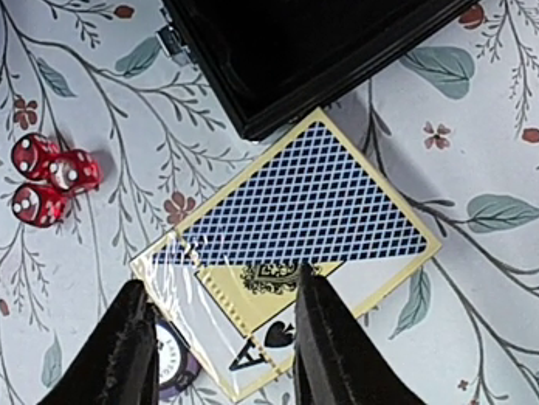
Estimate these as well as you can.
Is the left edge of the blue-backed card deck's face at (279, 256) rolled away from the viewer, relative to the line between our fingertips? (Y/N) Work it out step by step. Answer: Normal (right, down, forward): [-0.18, -0.01, -0.98]
Line between the fingertips: [1.00, -0.04, 0.08]
Result: Y
